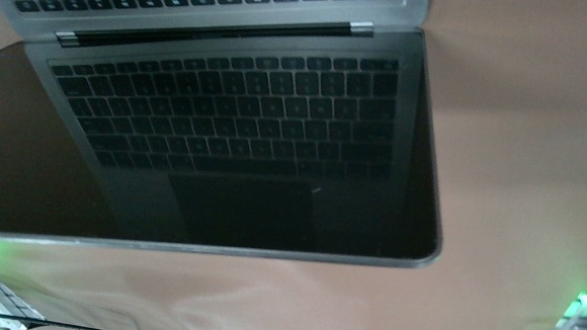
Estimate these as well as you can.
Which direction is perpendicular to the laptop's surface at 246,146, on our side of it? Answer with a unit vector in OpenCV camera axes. (-0.13, -0.81, -0.57)
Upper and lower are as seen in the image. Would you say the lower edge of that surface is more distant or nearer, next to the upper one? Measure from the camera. Nearer
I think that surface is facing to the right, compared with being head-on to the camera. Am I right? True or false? False
